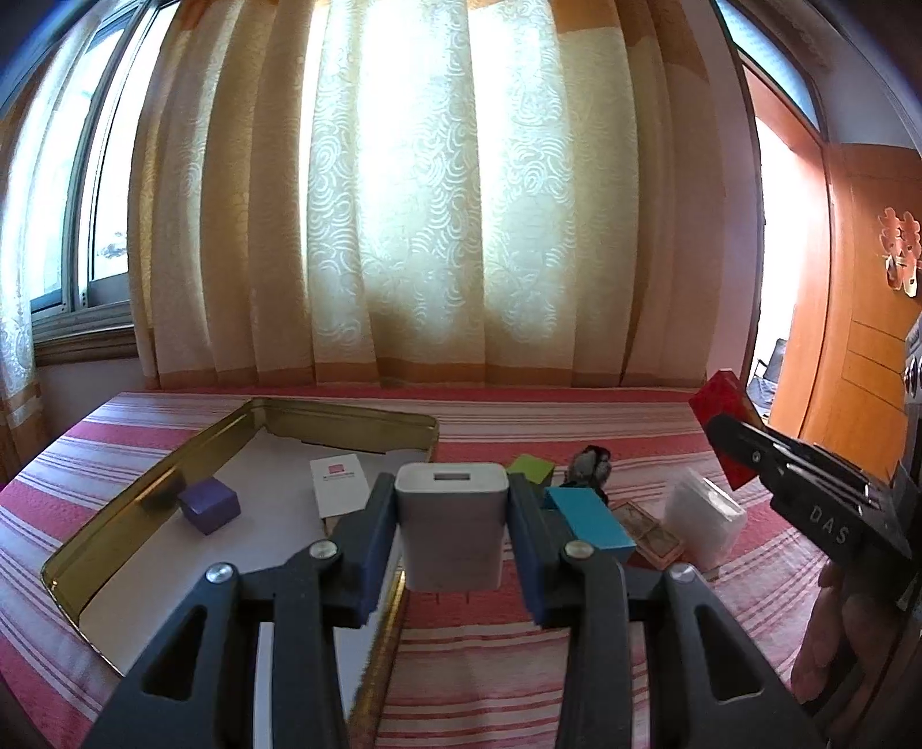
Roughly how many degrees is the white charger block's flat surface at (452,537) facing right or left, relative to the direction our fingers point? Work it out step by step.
Normal (right, down, forward): x=0.03, y=0.18, z=-0.98
Fingers: x=-0.04, y=-0.21, z=0.98
Result: 0°
